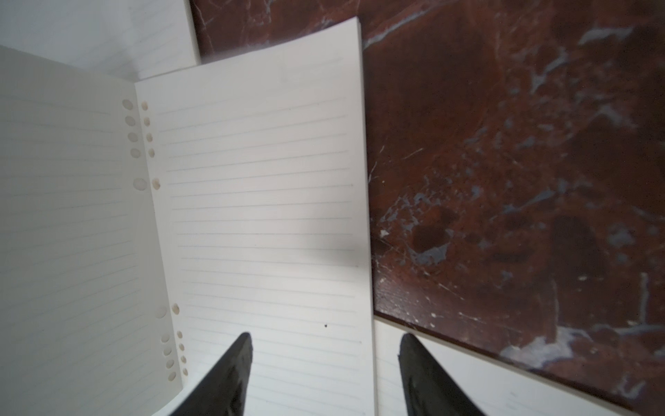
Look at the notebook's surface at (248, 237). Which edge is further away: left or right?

the left edge

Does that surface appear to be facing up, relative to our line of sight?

no

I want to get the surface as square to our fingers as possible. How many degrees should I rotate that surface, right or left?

turn it right by 18 deg

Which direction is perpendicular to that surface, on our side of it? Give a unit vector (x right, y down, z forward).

[-0.27, 0.13, -0.95]

